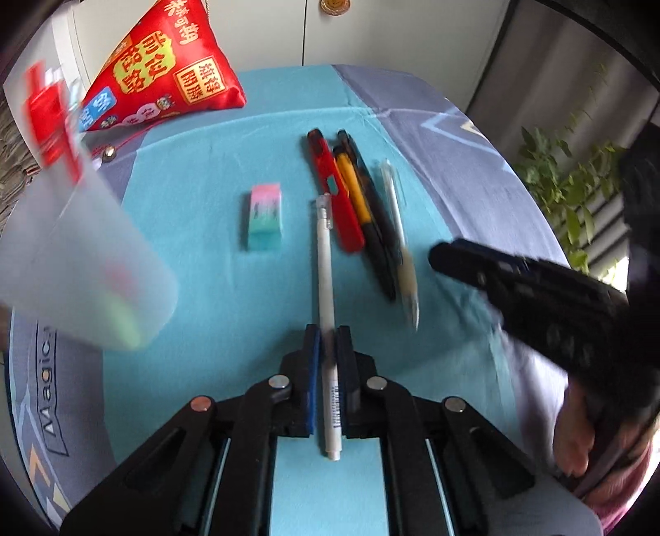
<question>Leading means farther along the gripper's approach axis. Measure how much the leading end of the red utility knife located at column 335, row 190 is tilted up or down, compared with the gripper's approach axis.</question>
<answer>Up by 51°.</answer>
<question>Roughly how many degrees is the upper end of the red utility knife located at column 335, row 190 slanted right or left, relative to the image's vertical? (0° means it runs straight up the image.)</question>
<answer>Left by 20°.</answer>
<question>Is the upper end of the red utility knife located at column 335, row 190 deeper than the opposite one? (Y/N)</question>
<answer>Y</answer>
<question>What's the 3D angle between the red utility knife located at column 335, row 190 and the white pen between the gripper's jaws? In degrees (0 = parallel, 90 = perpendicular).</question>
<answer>12°.</answer>
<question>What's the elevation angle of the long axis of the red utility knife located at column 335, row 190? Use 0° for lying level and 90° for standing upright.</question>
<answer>1°.</answer>
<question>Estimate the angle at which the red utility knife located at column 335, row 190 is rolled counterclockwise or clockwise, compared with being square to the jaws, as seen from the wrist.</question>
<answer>Counterclockwise by 19°.</answer>
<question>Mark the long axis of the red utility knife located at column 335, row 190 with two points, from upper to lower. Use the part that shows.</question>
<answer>column 312, row 130 and column 357, row 252</answer>
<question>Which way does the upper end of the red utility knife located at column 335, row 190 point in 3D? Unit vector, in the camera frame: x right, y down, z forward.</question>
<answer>x=-0.25, y=-0.88, z=0.39</answer>
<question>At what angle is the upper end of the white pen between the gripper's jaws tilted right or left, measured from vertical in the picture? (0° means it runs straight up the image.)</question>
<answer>Left by 3°.</answer>
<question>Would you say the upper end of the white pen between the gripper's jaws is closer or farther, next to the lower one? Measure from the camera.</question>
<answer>Farther.</answer>
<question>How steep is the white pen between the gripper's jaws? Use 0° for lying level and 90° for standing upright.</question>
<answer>1°.</answer>
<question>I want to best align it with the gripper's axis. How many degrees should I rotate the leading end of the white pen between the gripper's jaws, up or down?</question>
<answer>Turn it down by 48°.</answer>
